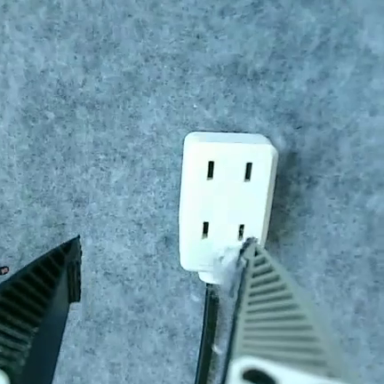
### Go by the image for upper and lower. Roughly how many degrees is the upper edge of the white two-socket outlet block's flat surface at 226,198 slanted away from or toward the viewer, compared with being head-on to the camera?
14° toward the viewer

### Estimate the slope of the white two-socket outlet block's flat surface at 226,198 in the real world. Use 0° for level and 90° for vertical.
2°

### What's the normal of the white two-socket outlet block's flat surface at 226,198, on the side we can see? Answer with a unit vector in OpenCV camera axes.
x=0.01, y=0.23, z=-0.97

